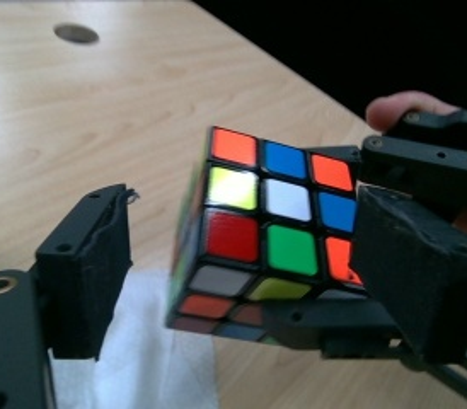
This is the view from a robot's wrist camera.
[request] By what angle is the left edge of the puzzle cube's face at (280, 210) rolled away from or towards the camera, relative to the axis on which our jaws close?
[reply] 15° towards the camera
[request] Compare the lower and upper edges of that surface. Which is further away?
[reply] the upper edge
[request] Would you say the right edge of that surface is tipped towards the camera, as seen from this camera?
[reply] no
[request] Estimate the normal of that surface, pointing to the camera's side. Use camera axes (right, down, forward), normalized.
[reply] (0.32, -0.61, -0.73)
